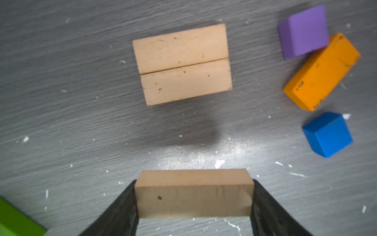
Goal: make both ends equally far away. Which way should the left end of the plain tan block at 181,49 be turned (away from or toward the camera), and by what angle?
0 degrees
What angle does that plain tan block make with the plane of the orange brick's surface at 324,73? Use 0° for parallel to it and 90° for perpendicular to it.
1 degree
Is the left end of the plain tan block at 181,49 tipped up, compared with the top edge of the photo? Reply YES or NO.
NO
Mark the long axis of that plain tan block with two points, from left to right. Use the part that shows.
135,58 and 227,39
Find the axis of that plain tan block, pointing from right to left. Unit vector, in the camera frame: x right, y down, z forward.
(-0.98, 0.19, 0.03)
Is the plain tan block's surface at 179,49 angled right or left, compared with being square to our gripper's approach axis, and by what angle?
2 degrees right
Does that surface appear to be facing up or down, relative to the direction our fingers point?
up
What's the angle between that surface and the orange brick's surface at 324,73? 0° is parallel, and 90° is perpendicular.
2 degrees
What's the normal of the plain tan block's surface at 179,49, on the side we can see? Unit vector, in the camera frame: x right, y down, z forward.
(0.01, 0.22, -0.98)
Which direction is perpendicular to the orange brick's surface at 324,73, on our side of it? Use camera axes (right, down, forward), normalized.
(-0.01, 0.20, -0.98)
